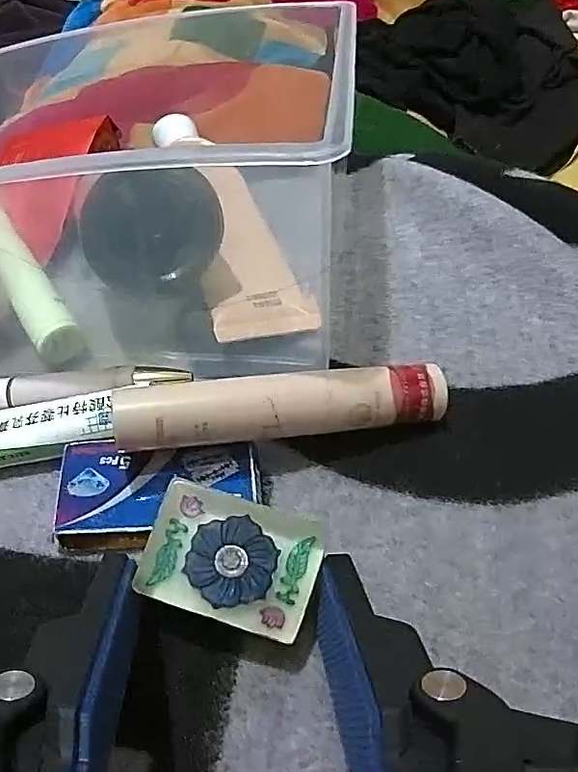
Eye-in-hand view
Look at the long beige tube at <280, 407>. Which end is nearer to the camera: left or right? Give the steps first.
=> Ends: right <447, 390>; left <112, 425>
Axis, left to right (right, down, forward): [0.98, -0.10, 0.18]
Result: left
